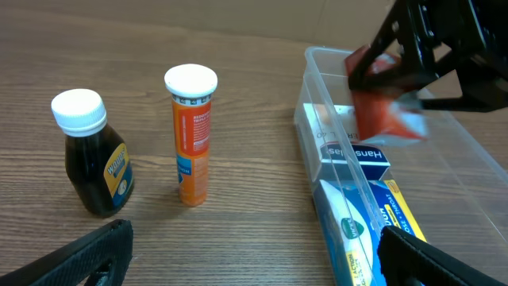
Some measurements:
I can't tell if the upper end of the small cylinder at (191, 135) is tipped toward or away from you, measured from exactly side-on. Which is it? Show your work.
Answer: Ends: upper (190, 64); lower (192, 206)
Axis, lower to upper (right, down, forward): [0.16, -0.71, -0.69]
Result: toward me
